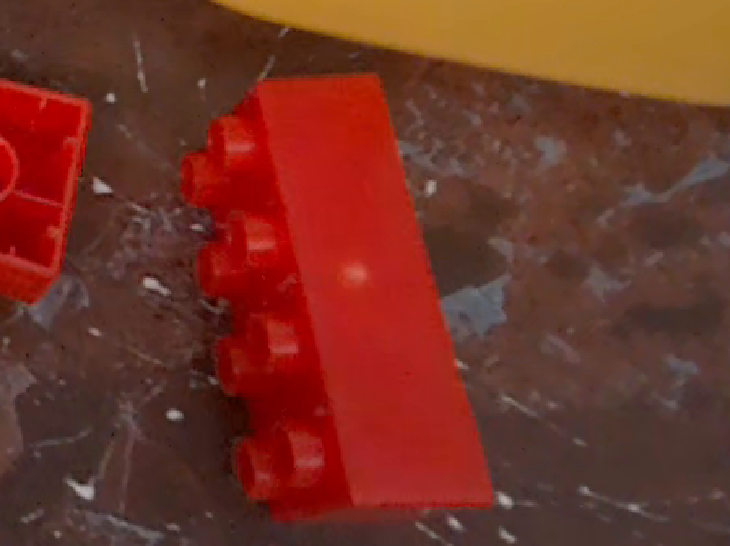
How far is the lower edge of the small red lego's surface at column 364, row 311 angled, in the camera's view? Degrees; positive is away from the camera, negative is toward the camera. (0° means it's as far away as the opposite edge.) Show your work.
Normal (right, down, forward): x=0.39, y=-0.28, z=-0.88
Result: -16

